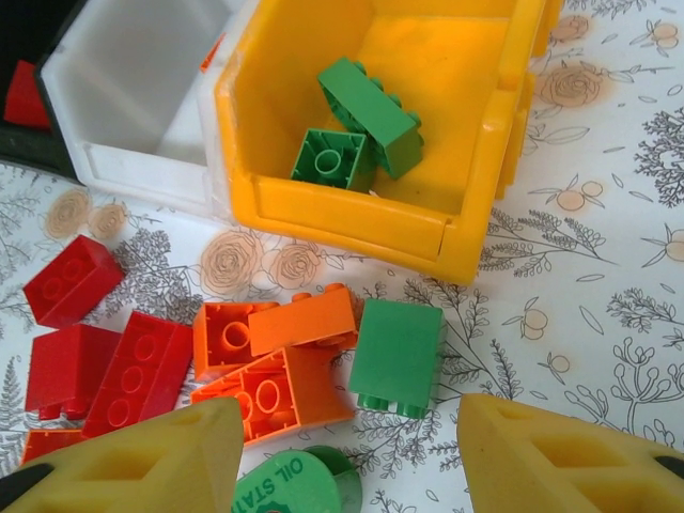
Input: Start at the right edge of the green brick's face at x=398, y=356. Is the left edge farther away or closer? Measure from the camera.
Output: farther away
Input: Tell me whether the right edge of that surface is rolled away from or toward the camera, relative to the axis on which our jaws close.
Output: toward
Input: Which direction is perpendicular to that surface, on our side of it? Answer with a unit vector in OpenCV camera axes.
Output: (-0.30, -0.35, -0.89)
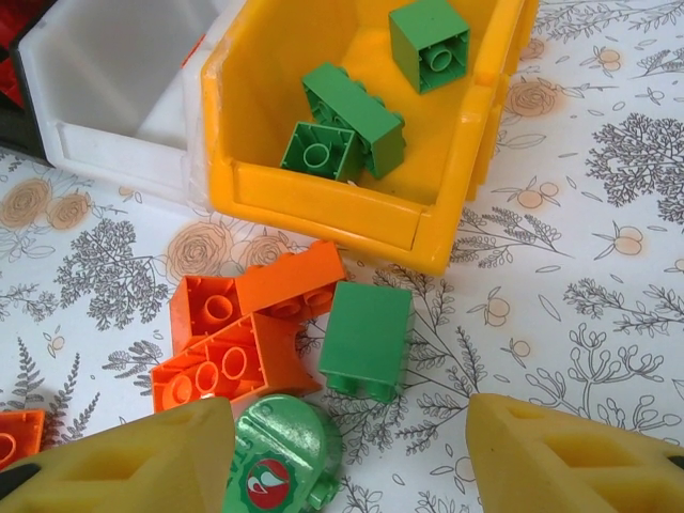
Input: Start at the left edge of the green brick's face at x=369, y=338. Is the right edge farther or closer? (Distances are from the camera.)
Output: closer
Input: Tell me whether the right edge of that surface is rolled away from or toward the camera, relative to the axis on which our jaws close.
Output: toward
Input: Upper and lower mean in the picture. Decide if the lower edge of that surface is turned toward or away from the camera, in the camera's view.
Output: toward
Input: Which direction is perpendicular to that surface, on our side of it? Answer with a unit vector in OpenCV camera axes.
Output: (-0.20, -0.42, -0.88)
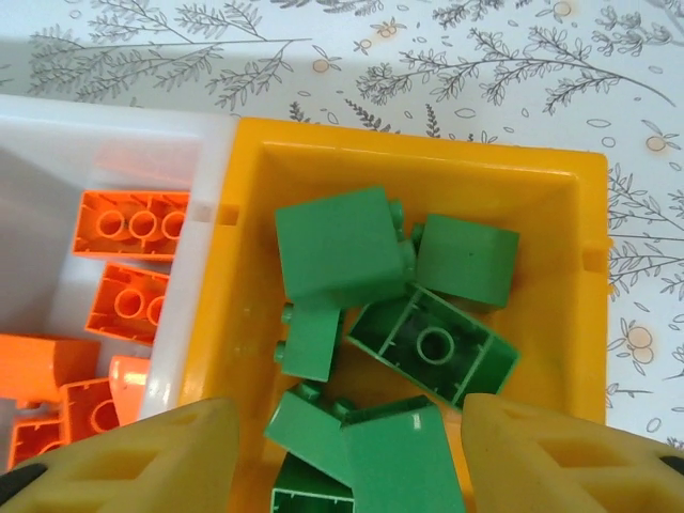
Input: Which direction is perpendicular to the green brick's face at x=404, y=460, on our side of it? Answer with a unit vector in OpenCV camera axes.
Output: (-0.04, -0.23, -0.97)
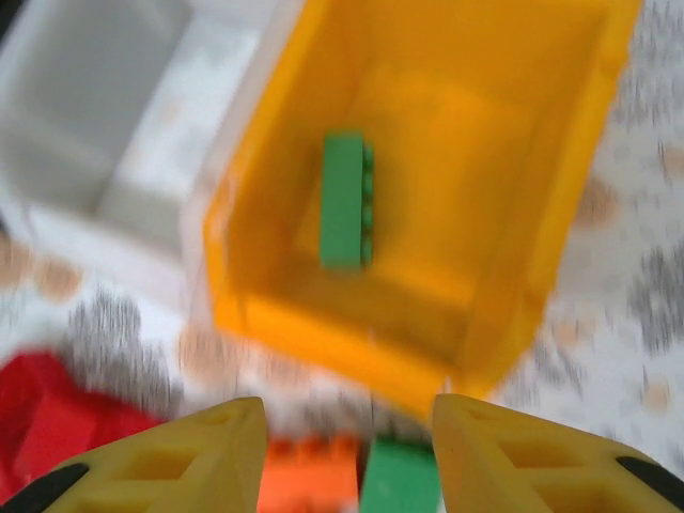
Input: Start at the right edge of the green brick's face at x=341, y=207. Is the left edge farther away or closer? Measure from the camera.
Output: farther away
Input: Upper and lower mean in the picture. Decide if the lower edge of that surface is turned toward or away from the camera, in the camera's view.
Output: toward
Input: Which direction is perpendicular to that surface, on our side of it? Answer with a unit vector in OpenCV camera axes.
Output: (-0.18, -0.16, -0.97)
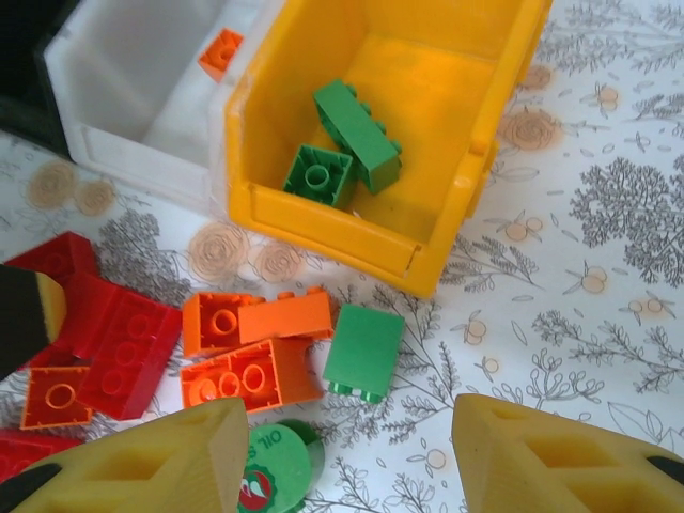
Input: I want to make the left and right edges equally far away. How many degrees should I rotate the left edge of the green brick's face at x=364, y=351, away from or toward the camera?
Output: turn it 6 deg toward the camera
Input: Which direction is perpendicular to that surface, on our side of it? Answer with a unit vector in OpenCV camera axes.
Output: (-0.16, -0.30, -0.94)
